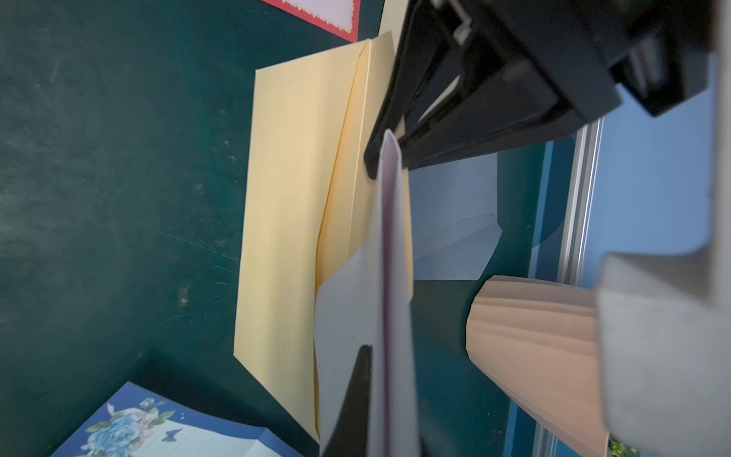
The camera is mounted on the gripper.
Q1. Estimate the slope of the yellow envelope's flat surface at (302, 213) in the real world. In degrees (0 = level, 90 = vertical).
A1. 77 deg

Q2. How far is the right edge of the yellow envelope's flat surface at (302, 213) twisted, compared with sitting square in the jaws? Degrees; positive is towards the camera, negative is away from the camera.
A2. 41

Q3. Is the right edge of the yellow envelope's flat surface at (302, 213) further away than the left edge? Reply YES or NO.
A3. NO

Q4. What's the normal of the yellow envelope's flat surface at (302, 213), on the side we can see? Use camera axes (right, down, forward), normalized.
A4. [-0.66, 0.00, -0.75]

